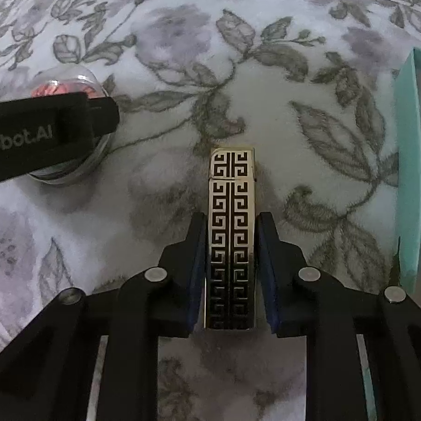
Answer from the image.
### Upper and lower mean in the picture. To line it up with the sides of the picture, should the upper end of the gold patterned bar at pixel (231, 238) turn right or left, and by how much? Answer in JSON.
{"turn": "none", "degrees": 0}

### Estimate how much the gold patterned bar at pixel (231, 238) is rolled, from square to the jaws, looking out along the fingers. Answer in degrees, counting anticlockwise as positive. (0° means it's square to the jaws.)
-1

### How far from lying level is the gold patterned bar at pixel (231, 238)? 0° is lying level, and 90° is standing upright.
1 degree

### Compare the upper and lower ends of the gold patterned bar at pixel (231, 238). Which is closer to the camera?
lower

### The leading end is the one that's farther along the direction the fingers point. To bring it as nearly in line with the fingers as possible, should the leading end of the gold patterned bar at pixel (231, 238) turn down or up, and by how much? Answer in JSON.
{"turn": "down", "degrees": 49}

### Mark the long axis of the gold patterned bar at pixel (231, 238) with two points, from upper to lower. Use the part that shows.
(232, 147) and (231, 329)

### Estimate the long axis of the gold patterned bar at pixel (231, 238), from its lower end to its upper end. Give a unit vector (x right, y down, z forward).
[0.03, -0.97, 0.23]

